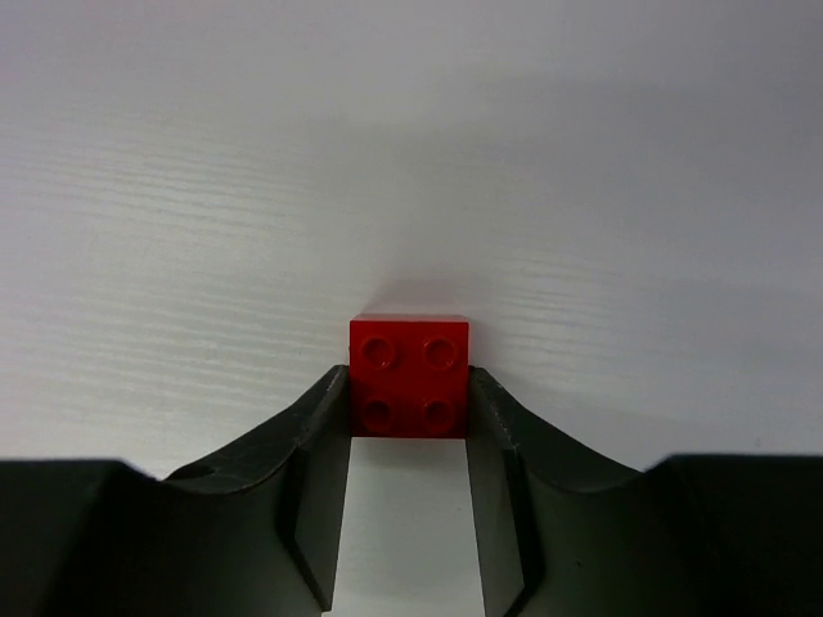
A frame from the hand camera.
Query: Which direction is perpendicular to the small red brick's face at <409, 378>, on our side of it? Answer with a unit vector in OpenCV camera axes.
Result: (-0.02, 0.01, -1.00)
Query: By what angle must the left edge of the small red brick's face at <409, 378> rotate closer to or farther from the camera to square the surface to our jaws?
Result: turn it closer to the camera by 1°
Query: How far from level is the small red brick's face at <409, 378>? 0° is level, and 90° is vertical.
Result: 3°
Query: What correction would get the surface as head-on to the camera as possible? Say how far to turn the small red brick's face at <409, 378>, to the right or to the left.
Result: turn it right by 2°
